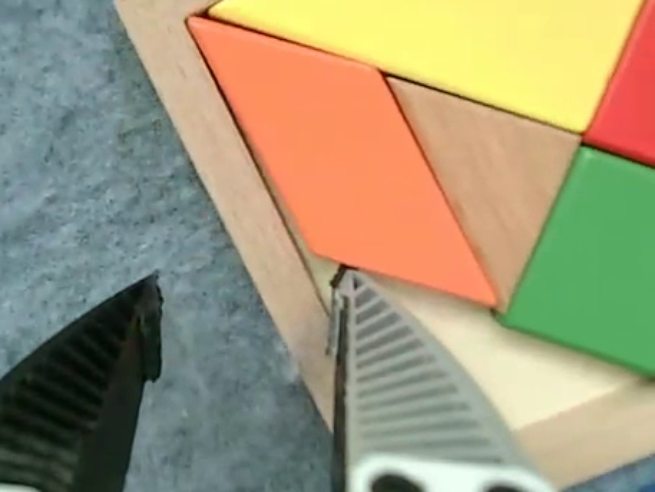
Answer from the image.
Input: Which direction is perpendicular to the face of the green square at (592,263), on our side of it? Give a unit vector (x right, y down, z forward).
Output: (0.05, 0.28, -0.96)
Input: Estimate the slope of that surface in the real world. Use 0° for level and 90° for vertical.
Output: 4°
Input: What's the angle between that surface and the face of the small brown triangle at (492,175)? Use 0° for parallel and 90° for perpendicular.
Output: 3°
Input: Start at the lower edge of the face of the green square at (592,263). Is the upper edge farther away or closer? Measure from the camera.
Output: closer
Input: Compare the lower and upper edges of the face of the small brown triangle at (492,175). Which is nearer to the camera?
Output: upper
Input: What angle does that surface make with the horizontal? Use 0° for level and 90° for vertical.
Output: 5°
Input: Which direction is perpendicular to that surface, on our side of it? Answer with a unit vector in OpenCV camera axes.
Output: (0.07, 0.32, -0.94)
